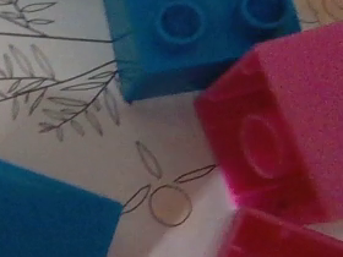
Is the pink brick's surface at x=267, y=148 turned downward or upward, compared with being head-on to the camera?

Down

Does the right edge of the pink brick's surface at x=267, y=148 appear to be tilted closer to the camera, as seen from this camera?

Yes

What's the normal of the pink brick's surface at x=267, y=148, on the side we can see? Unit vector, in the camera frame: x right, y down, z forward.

[-0.86, 0.31, -0.40]

